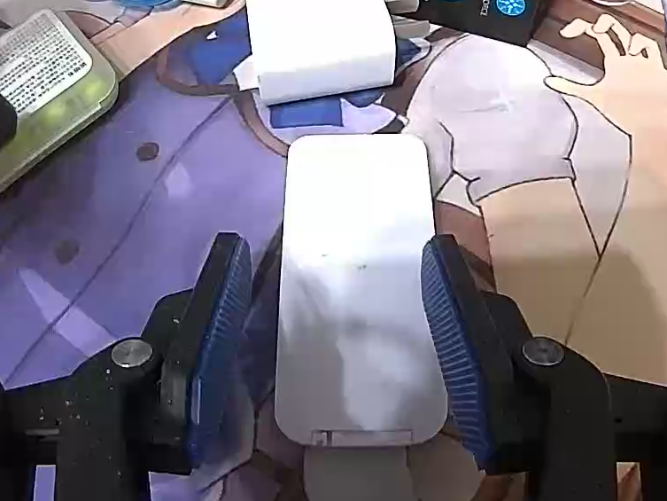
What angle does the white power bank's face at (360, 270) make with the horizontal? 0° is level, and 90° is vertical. 1 degree
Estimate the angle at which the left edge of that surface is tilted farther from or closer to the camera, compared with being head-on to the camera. 1 degree farther from the camera
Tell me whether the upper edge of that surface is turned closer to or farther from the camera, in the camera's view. Farther from the camera
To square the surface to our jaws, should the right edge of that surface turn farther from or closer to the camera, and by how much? Turn it 3 degrees farther from the camera
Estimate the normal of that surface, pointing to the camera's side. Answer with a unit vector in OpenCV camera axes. [-0.05, -0.39, -0.92]
